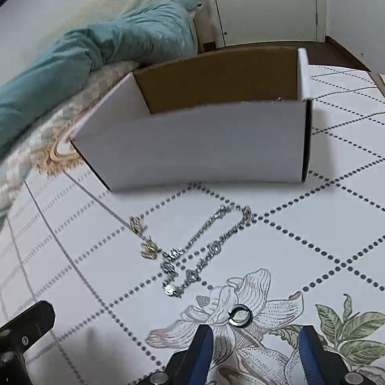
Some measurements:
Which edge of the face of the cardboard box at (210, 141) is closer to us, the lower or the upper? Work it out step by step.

Normal (right, down, forward): (-0.22, 0.78, -0.59)
Result: the upper edge

